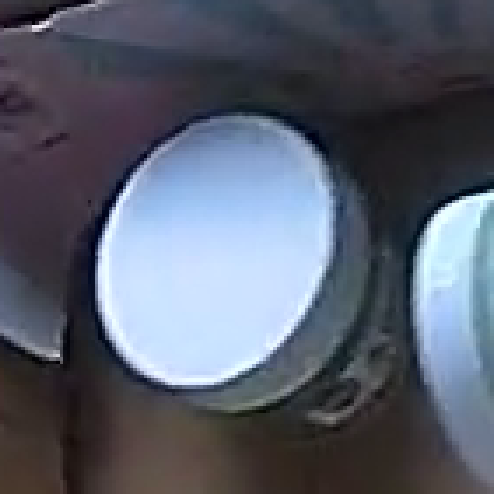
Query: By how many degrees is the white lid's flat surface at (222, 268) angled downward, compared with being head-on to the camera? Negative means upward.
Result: -22
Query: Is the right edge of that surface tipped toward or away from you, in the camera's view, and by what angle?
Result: 34° toward
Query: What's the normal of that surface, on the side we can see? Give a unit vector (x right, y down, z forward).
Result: (-0.52, -0.33, -0.79)
